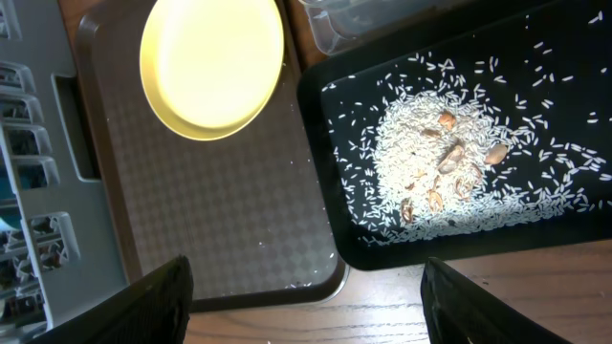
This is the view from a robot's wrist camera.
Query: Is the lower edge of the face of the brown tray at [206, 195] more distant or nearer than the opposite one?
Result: more distant
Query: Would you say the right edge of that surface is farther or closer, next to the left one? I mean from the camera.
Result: closer
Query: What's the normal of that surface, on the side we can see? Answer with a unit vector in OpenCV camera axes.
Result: x=-0.34, y=0.07, z=-0.94
